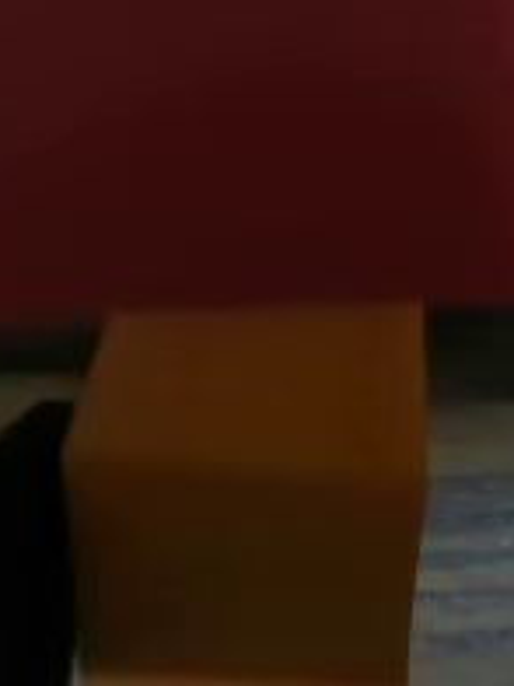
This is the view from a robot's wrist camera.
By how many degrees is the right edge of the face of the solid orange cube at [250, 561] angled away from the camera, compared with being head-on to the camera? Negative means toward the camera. -8
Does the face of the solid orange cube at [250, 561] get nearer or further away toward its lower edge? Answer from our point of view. Further away
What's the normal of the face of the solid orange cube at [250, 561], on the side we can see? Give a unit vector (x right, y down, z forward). [-0.11, 0.53, -0.84]
